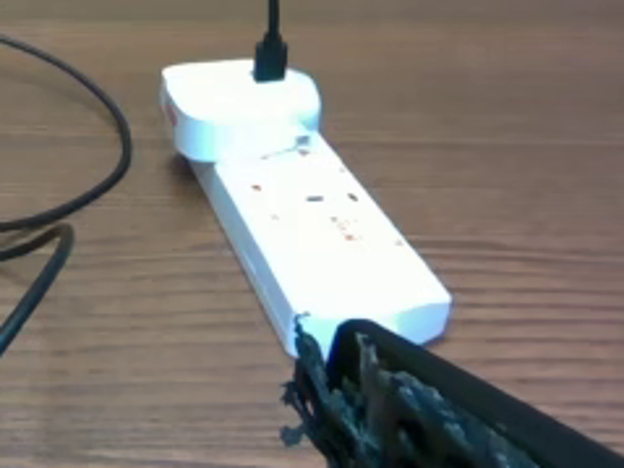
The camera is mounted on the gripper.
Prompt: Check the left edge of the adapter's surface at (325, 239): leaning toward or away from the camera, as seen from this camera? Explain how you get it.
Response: Normal (right, down, forward): [0.17, -0.78, -0.60]
Result: Toward the camera

